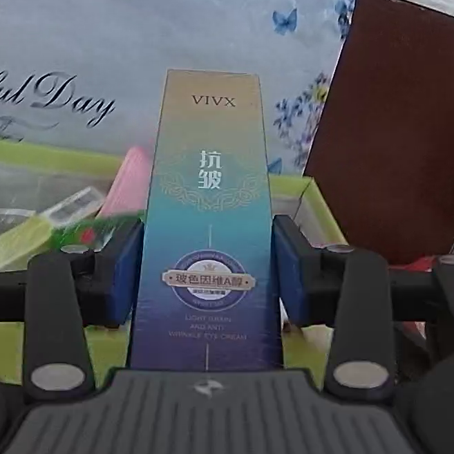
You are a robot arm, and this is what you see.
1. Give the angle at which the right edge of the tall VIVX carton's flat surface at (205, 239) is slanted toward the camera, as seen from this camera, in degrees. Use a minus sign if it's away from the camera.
-2
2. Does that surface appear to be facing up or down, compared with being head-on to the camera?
Up
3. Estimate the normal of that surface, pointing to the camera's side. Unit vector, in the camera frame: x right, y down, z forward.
x=0.06, y=-0.60, z=-0.80
